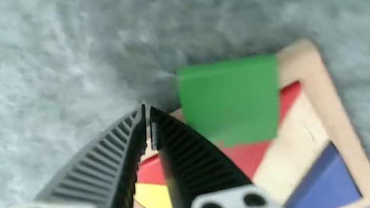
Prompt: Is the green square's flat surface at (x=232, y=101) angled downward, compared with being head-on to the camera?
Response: Yes

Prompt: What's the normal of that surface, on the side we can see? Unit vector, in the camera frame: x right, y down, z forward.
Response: (0.01, 0.61, -0.80)

